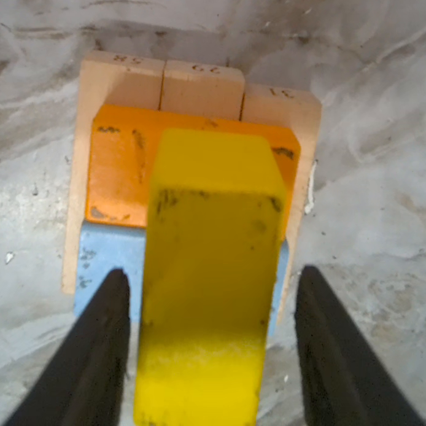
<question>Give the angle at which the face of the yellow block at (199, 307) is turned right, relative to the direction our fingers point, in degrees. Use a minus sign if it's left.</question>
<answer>3</answer>
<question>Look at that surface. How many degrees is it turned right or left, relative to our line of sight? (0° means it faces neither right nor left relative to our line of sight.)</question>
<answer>Right by 2°</answer>
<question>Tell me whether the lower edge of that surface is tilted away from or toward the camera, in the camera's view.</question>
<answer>Away</answer>
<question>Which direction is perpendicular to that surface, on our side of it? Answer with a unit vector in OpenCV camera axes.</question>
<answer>x=0.06, y=0.49, z=-0.87</answer>
